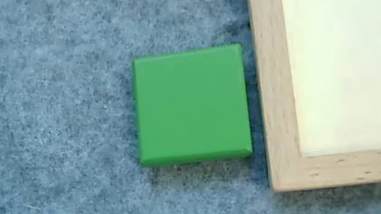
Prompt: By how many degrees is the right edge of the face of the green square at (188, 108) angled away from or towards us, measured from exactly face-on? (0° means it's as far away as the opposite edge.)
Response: towards by 5 deg

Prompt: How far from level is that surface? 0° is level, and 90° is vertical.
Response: 2 deg

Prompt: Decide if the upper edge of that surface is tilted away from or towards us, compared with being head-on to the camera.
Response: away

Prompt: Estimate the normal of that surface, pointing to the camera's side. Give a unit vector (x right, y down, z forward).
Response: [-0.07, -0.30, -0.95]

